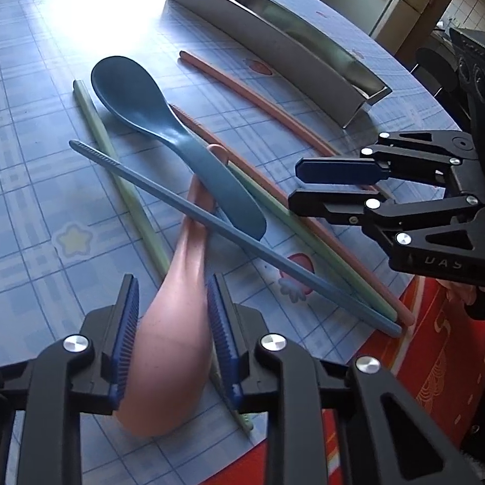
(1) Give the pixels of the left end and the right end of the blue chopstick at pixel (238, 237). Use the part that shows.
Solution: (70, 140) and (402, 334)
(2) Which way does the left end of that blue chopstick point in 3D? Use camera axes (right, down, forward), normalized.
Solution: [-0.85, -0.50, -0.17]
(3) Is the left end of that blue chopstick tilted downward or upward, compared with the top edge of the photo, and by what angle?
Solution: 30 degrees up
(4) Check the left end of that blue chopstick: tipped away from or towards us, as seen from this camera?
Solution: towards
